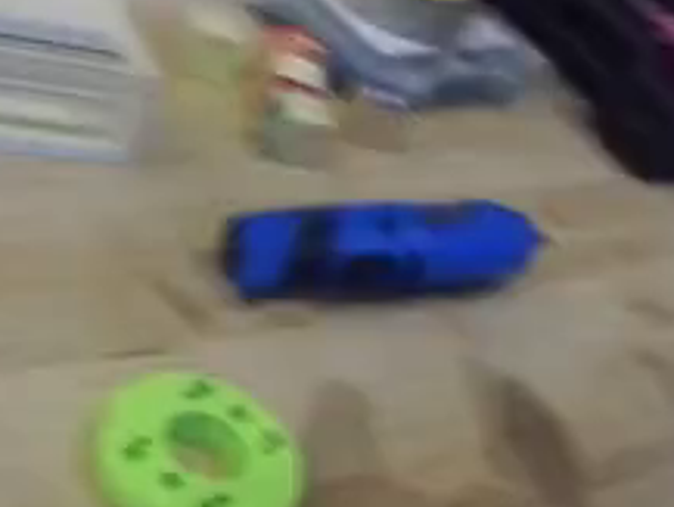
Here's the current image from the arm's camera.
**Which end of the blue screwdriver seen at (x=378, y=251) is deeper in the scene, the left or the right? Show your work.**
Ends: right (x=541, y=244); left (x=221, y=258)
Axis, left to right (right, down, forward): (0.80, -0.02, 0.60)
Result: the right end

